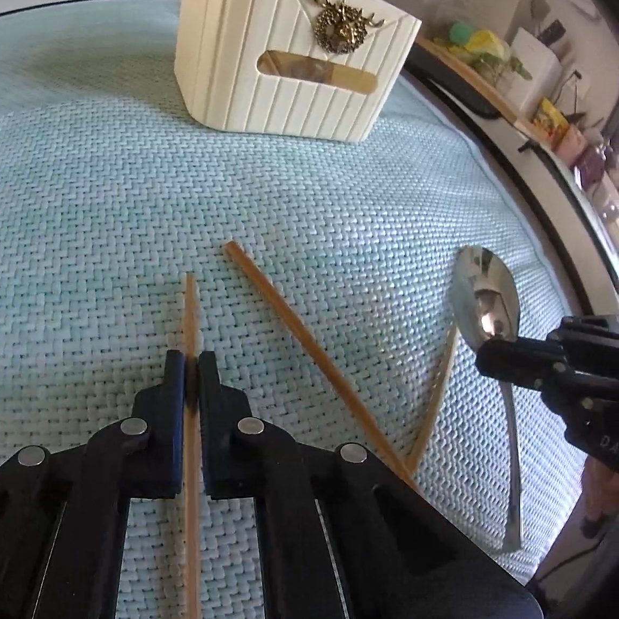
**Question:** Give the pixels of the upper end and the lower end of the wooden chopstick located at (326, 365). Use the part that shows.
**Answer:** (228, 242) and (414, 491)

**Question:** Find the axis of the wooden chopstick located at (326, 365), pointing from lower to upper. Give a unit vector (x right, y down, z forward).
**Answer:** (-0.63, -0.77, 0.12)

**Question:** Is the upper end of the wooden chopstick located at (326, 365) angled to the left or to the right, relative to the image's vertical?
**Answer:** Left.

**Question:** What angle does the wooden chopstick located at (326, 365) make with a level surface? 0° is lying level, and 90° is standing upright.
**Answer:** 2 deg.

